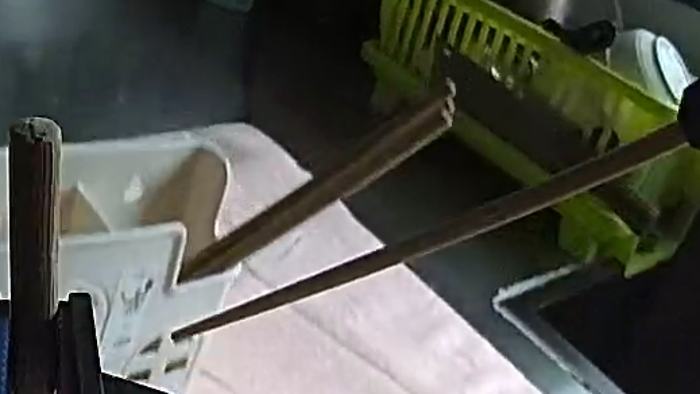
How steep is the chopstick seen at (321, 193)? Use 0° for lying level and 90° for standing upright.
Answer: 53 degrees.
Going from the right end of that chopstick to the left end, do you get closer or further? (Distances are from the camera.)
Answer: Further.
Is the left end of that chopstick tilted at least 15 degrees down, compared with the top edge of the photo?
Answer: Yes.
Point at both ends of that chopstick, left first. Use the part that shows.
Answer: (179, 280) and (459, 100)
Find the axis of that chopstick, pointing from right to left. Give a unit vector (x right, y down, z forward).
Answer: [-0.82, 0.51, 0.25]
